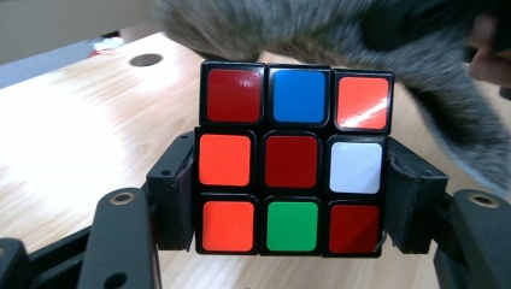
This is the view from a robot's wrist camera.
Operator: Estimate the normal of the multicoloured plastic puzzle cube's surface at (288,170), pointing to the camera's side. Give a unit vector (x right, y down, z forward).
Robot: [-0.05, -0.03, -1.00]
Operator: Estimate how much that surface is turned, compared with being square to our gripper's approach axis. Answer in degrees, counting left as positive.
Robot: 3
